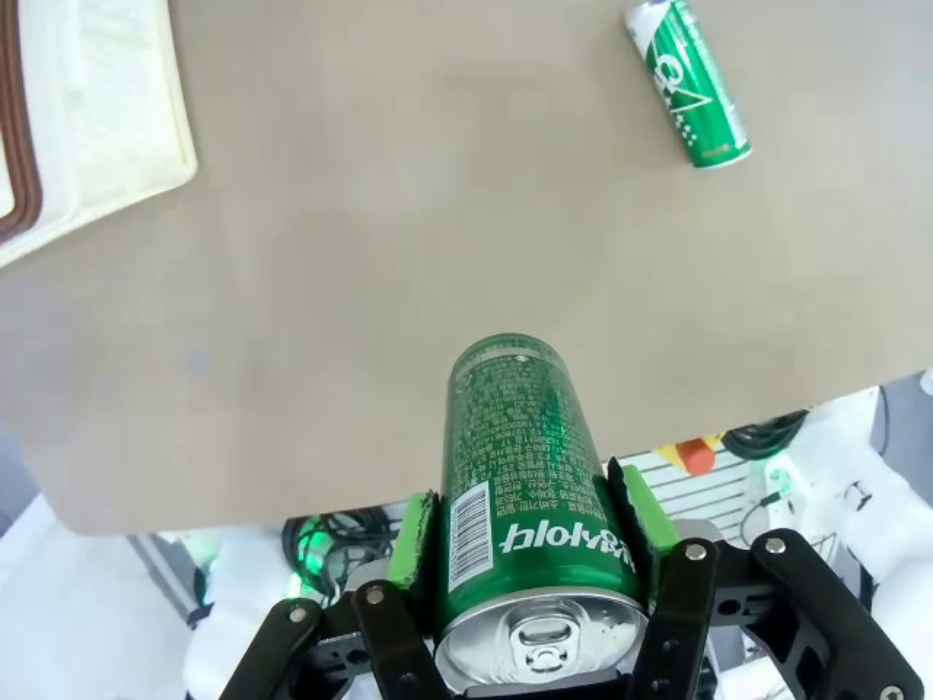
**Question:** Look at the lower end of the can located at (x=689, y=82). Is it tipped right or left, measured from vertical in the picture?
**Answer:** Right.

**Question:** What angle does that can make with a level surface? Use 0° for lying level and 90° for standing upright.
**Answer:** 0 deg.

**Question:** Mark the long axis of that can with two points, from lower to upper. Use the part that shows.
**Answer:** (x=727, y=165) and (x=645, y=1)

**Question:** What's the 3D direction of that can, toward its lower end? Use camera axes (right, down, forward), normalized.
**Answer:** [0.52, 0.79, 0.34]

